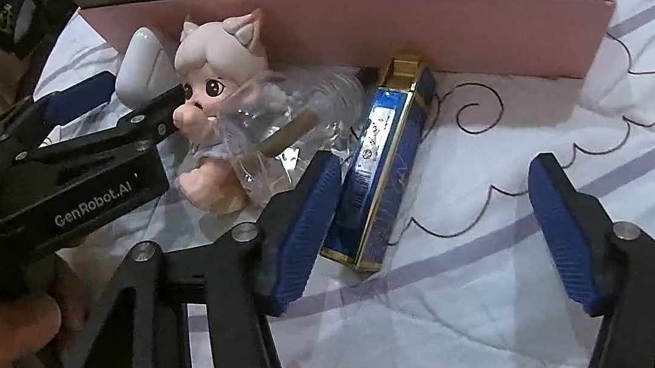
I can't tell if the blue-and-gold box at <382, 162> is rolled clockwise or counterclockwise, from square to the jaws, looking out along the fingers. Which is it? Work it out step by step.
Ends: upper <417, 56>; lower <350, 267>
Axis, lower to upper (right, down, forward): [0.34, -0.93, 0.14]
Fingers: [0.25, -0.54, 0.80]
Result: Clockwise

